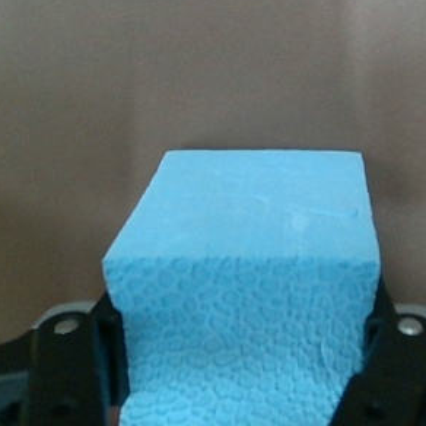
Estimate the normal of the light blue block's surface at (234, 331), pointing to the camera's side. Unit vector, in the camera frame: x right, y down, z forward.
[-0.13, 0.49, -0.86]
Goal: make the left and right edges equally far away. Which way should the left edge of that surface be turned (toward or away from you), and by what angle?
Turn it toward me by 7°.
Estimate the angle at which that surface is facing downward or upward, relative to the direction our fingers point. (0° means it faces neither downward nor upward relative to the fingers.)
Down by 12°.
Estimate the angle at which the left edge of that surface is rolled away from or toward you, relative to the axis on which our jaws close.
0°.
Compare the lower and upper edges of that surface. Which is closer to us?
Upper.
